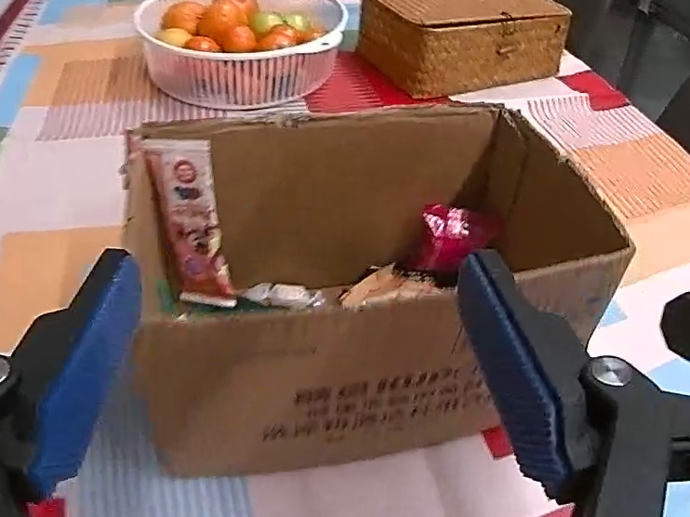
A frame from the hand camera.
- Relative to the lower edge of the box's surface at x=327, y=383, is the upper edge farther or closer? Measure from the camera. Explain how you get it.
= Normal (right, down, forward): [0.22, 0.70, -0.68]
Result: closer
